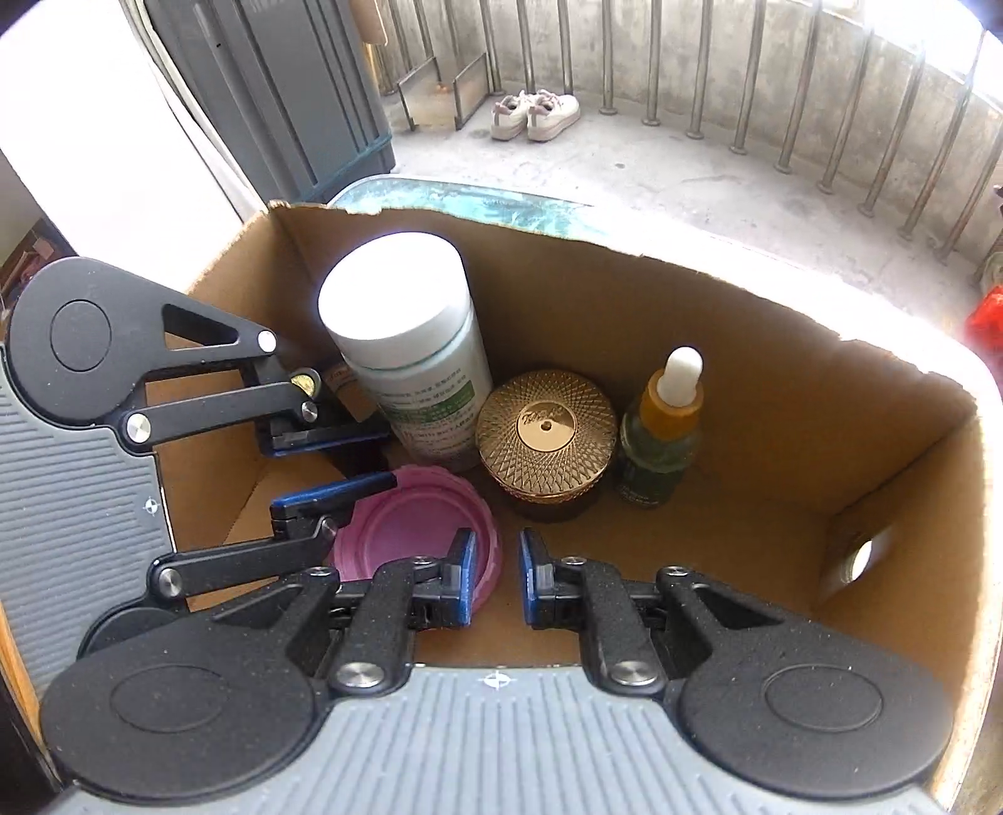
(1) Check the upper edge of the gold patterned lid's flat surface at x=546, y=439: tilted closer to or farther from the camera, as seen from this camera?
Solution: farther from the camera
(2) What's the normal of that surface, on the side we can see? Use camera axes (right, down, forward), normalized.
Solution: [-0.08, -0.41, -0.91]
